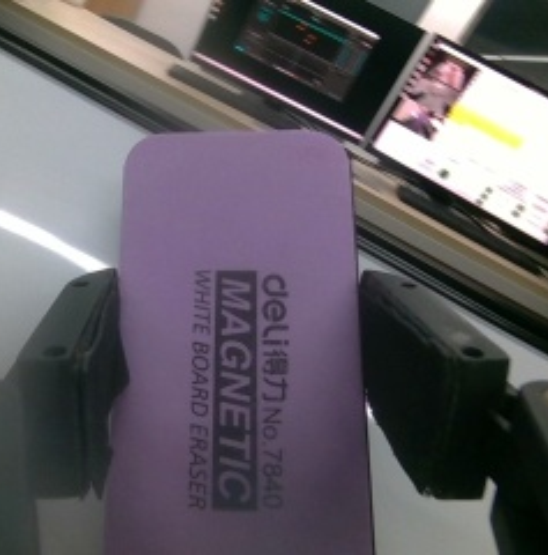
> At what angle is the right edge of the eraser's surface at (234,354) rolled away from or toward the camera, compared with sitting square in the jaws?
0°.
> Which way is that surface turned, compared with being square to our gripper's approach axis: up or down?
Up.
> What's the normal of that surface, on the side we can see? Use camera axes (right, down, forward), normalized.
x=0.17, y=-0.15, z=-0.97
